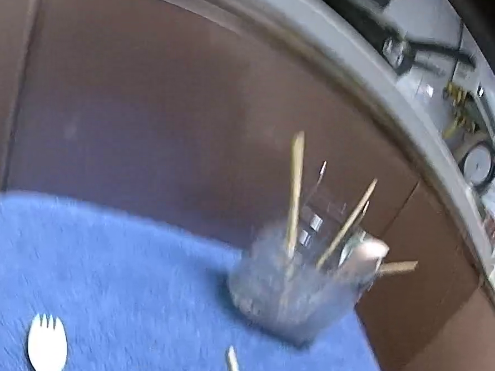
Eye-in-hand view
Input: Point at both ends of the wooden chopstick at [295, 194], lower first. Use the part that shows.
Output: [287, 258] and [297, 130]
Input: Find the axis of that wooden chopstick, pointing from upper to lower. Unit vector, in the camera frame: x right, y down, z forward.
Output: x=-0.10, y=0.99, z=0.07
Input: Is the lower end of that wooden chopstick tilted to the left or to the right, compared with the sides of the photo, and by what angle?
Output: 4 degrees left
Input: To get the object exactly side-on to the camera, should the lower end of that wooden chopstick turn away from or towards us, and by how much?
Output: turn it 4 degrees towards us
